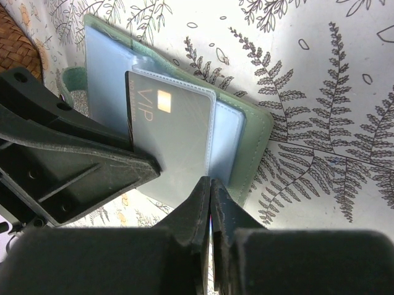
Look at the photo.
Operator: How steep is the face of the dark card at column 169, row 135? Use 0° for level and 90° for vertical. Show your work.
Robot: Normal (right, down, forward): x=-0.55, y=0.42, z=-0.72
Up: x=-0.68, y=0.34, z=-0.65
Result: 10°.
